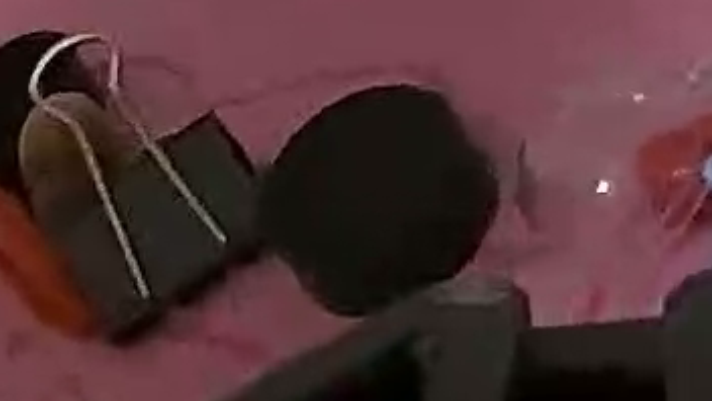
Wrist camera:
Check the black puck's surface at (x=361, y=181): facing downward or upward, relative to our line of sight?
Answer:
upward
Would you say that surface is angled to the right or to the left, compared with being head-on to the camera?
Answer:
to the left
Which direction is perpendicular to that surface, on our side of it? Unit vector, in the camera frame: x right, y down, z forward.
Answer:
(-0.48, -0.58, -0.66)
